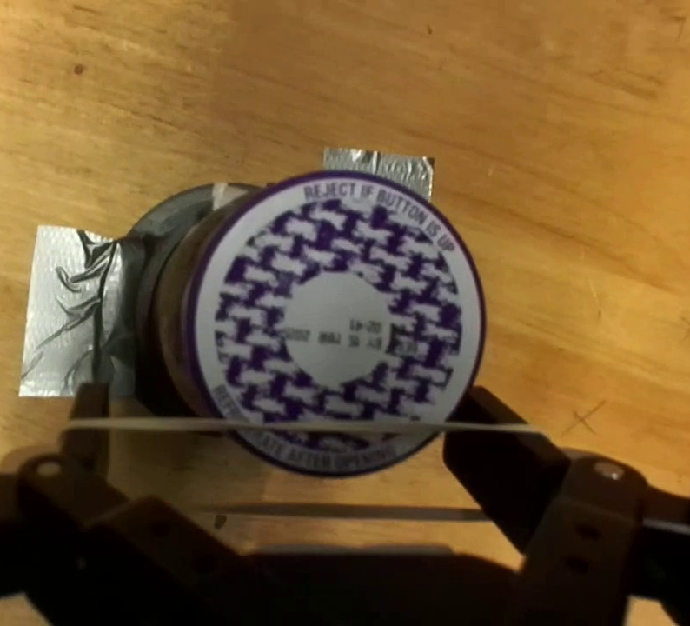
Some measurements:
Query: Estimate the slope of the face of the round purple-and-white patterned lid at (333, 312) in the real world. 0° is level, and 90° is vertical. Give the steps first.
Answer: Normal (right, down, forward): x=0.35, y=0.06, z=-0.93
Up: x=0.34, y=0.05, z=-0.94
Result: 1 degree
